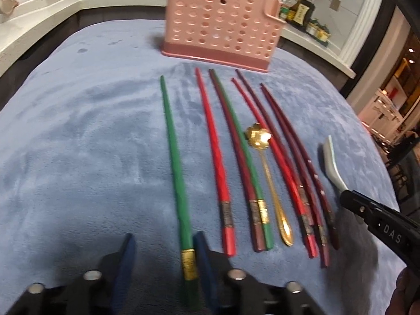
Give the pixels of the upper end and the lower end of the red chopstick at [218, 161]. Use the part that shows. [196, 67] and [230, 256]
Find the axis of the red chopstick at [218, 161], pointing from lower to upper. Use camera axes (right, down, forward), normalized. x=-0.12, y=-0.80, z=0.59
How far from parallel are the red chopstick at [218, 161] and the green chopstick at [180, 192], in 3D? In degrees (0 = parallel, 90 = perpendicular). 5°.
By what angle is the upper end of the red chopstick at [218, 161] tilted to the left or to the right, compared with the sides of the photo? 10° to the left.
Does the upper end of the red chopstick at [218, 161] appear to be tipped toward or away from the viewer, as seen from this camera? Away from the viewer.
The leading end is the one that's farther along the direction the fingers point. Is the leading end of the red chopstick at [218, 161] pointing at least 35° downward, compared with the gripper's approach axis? No.
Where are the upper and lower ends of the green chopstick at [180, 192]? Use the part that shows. [162, 75] and [194, 309]
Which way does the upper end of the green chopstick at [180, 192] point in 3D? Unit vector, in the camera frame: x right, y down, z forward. x=-0.21, y=-0.80, z=0.56
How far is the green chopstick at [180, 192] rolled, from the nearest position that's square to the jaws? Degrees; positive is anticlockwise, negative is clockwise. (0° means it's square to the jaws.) 7
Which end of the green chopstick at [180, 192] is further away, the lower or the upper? The upper end.
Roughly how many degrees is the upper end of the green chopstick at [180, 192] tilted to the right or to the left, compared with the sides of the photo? 8° to the left.
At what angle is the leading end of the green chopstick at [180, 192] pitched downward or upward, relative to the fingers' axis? 46° upward.
